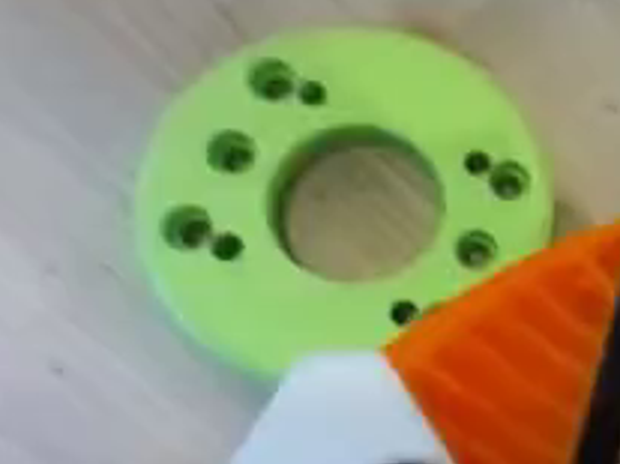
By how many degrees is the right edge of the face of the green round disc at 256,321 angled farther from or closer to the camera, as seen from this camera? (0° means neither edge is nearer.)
8° closer to the camera.

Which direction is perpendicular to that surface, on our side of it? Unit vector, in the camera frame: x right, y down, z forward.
[-0.10, -0.16, -0.98]

